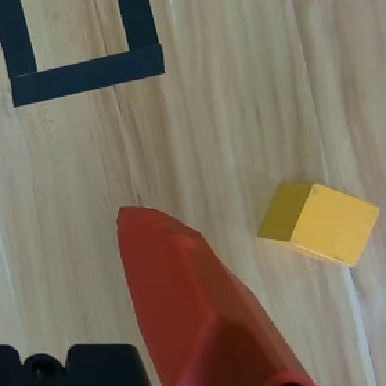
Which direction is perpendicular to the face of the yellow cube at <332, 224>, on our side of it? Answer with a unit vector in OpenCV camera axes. [0.32, 0.03, -0.95]
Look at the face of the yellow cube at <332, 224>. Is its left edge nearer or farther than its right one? nearer
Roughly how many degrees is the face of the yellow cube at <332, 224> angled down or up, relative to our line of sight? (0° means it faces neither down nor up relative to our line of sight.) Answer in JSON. {"direction": "down", "degrees": 5}
